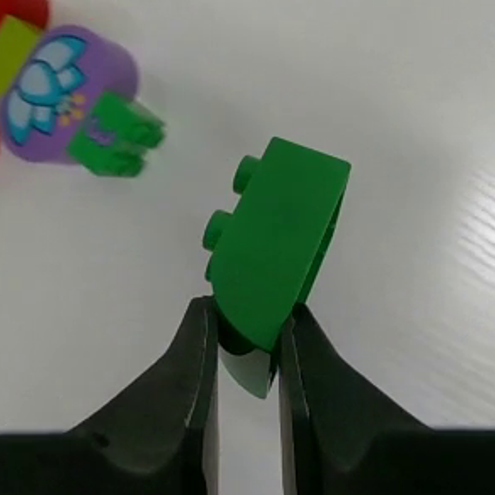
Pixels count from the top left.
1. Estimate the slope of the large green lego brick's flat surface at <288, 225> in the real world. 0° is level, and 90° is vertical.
31°
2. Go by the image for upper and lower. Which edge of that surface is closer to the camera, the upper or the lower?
Lower
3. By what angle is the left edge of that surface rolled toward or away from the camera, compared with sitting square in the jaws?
Toward by 1°
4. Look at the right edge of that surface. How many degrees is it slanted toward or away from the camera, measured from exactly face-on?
Away by 3°
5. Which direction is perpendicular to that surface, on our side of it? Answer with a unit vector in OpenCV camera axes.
(0.00, -0.41, -0.91)
